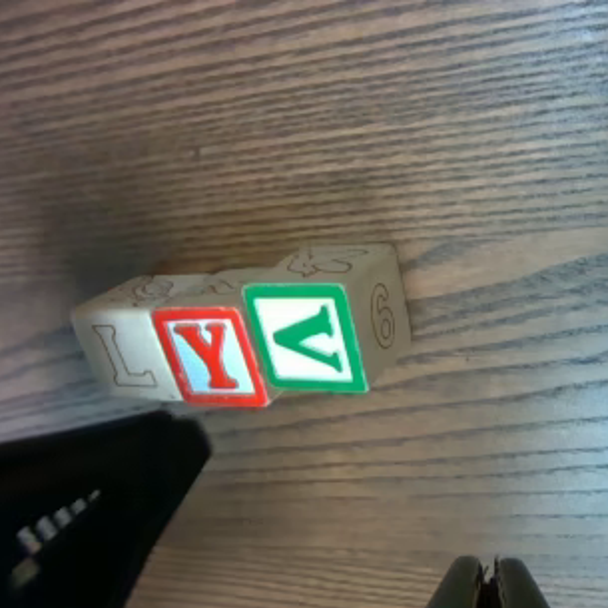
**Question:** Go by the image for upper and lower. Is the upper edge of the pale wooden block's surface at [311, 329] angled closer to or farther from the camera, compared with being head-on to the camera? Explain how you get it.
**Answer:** Normal (right, down, forward): (-0.51, 0.39, -0.77)
Result: closer

